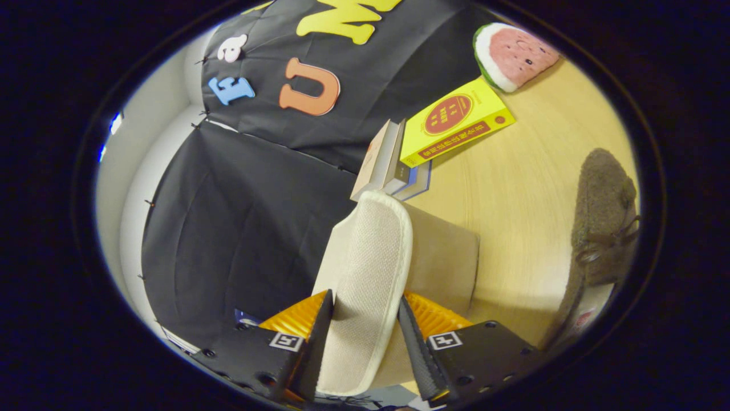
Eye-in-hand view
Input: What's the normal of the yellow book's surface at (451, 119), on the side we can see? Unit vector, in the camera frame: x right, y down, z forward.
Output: (-0.81, -0.37, -0.45)
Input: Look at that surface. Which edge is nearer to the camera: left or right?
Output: right
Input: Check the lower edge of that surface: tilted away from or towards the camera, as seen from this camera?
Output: towards
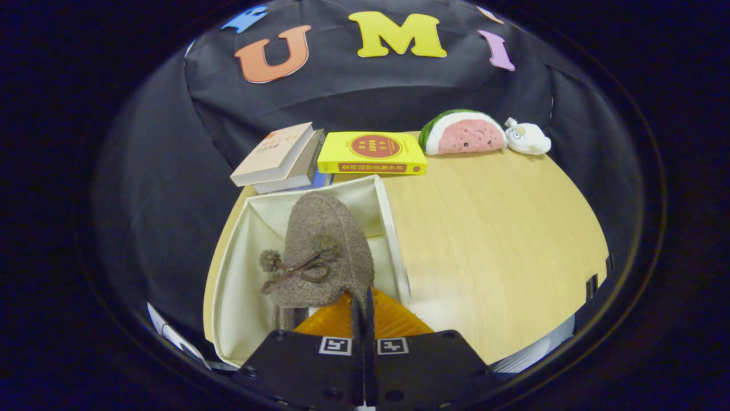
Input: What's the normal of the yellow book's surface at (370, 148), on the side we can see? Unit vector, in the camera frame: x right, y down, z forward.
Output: (0.05, -0.61, -0.79)
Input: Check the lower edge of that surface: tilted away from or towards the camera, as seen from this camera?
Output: towards
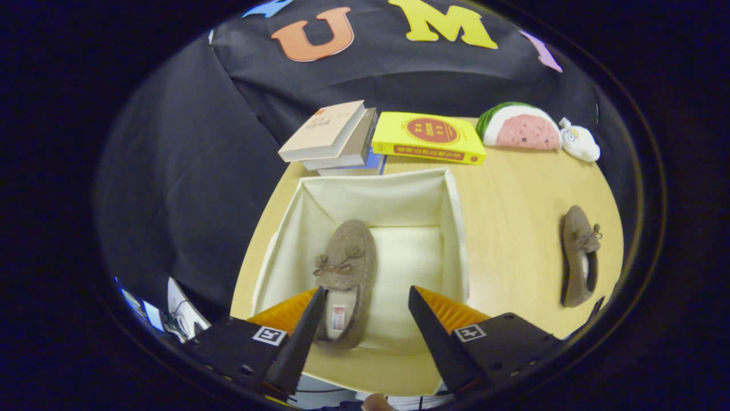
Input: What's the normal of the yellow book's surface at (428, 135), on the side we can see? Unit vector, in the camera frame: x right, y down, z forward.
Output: (-0.09, -0.50, -0.86)
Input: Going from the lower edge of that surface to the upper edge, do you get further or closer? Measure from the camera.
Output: further
